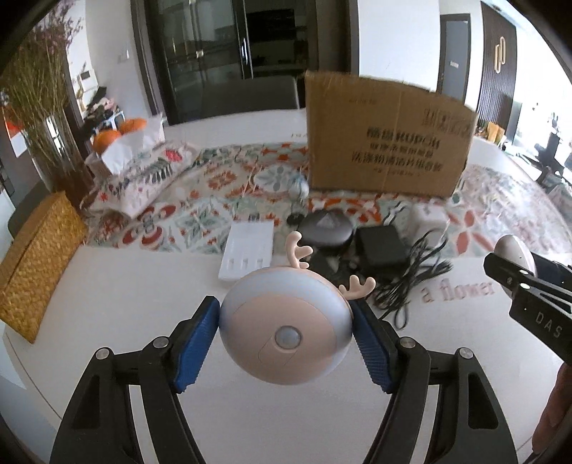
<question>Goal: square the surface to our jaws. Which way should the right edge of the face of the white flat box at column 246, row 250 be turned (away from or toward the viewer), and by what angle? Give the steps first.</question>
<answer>Normal (right, down, forward): x=-0.04, y=-0.68, z=-0.73
Line between the fingertips: x=1.00, y=0.01, z=0.02
Result: turn it away from the viewer by 4°</answer>
